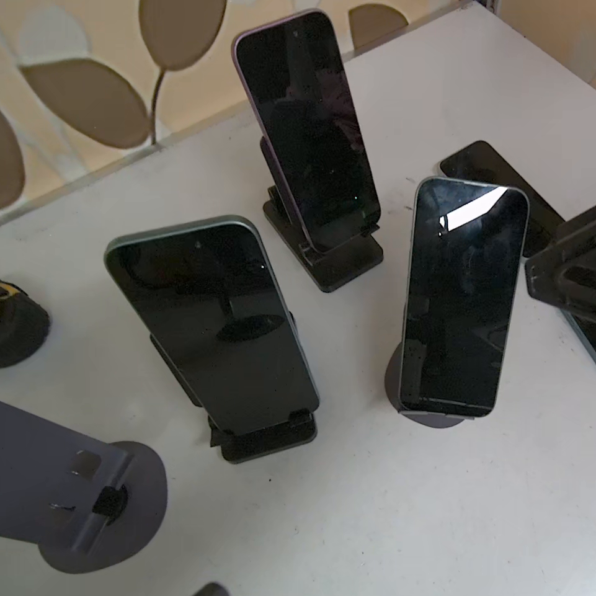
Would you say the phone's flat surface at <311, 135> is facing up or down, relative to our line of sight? down
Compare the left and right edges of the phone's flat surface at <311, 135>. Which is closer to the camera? left
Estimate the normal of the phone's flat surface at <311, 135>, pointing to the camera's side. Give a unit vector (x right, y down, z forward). [0.38, 0.42, -0.82]
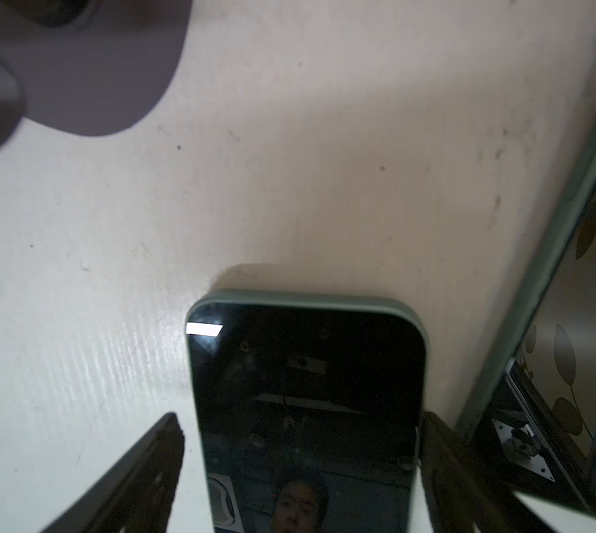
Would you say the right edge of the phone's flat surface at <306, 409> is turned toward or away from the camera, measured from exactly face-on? toward
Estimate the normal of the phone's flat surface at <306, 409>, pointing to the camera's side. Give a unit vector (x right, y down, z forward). [-0.18, 0.32, -0.93]
